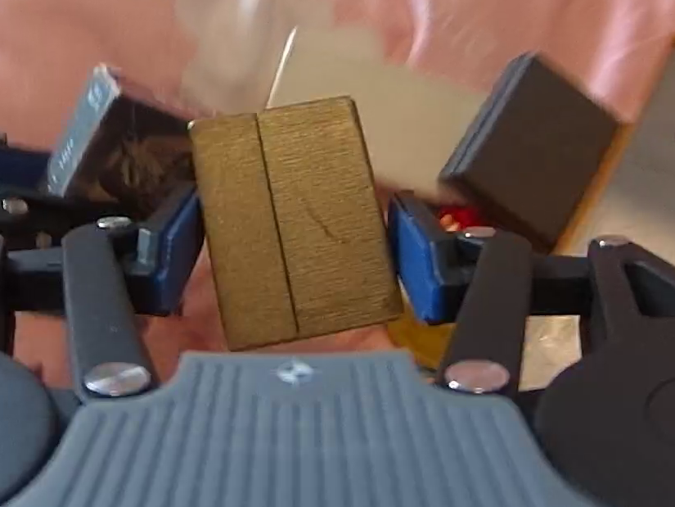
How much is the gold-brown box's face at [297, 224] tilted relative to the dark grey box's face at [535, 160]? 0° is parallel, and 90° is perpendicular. 7 degrees.
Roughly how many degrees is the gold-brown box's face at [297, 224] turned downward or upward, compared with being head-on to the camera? Up by 7 degrees.
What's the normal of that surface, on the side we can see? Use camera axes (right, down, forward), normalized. x=0.04, y=-0.08, z=-1.00
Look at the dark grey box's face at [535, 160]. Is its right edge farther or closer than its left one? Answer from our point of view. Farther.
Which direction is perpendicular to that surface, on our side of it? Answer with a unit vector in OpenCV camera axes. x=0.07, y=0.05, z=-1.00
